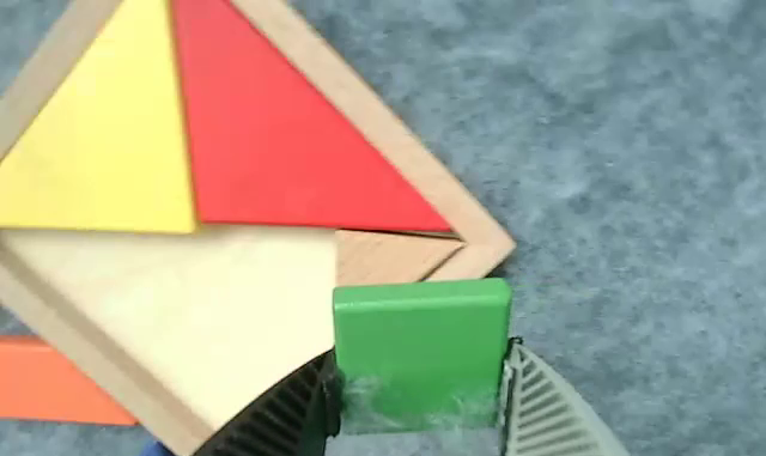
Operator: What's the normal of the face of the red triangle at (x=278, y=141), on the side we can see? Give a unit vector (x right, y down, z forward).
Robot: (-0.06, 0.14, -0.99)
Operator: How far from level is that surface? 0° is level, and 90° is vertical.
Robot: 1 deg
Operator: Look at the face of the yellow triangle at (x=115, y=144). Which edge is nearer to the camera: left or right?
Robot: Right
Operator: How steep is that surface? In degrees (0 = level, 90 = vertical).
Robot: 1 deg
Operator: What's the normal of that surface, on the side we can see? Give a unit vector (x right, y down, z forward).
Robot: (-0.08, 0.14, -0.99)
